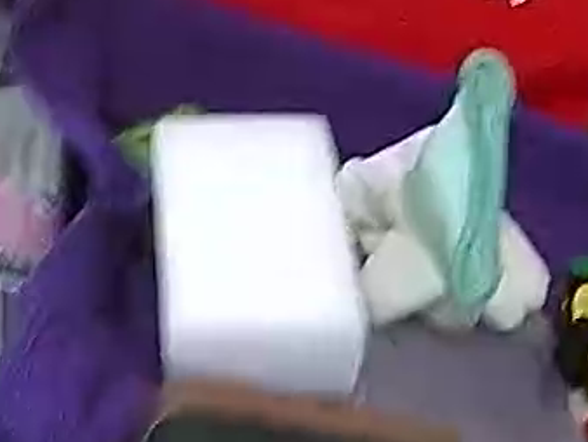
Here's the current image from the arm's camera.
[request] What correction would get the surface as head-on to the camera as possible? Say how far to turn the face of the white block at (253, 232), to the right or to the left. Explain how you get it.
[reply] Normal (right, down, forward): x=0.12, y=-0.67, z=-0.73
Result: turn it left by 7°
